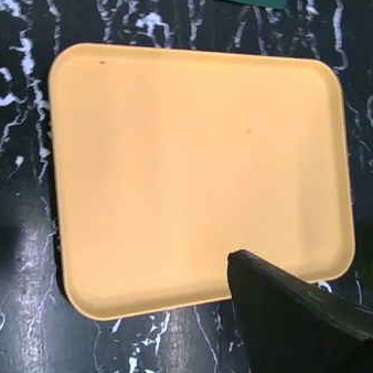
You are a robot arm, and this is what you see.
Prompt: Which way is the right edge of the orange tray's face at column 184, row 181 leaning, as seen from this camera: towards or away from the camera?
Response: away

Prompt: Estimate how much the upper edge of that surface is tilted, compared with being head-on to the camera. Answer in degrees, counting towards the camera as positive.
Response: -6

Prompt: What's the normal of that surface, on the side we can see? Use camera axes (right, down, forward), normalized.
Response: x=0.52, y=-0.07, z=-0.85

